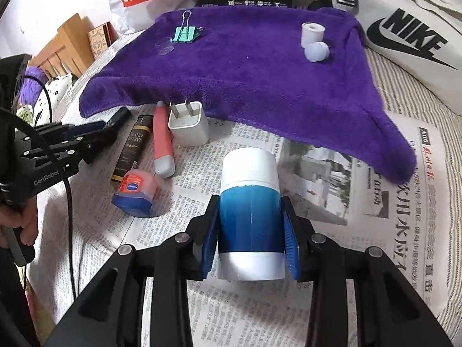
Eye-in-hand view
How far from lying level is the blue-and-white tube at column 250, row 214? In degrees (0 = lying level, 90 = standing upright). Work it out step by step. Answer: Ends: upper column 248, row 147; lower column 252, row 280
Axis, lower to upper (right, down, forward): [0.01, -0.92, 0.39]
Up: [-0.18, -0.38, -0.91]
Result: 0 degrees
